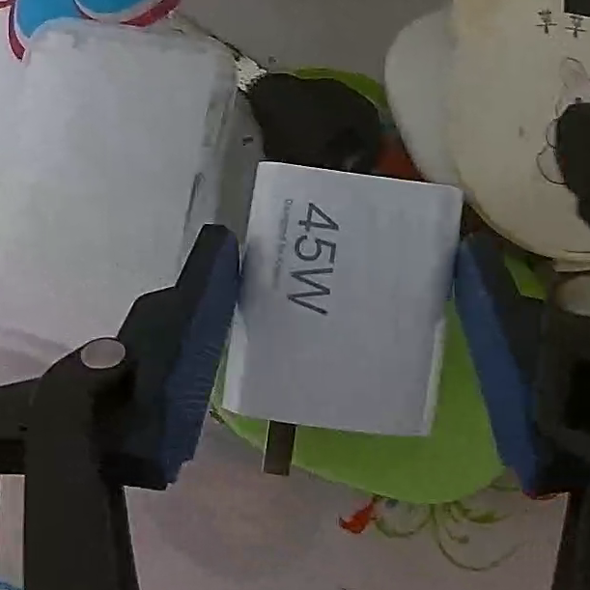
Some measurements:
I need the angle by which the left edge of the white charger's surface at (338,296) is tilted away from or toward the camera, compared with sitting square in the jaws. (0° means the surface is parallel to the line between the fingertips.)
1° toward

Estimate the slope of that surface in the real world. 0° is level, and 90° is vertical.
2°

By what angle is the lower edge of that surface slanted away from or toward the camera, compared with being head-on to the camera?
5° away

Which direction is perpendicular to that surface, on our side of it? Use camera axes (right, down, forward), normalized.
[-0.04, 0.08, -1.00]

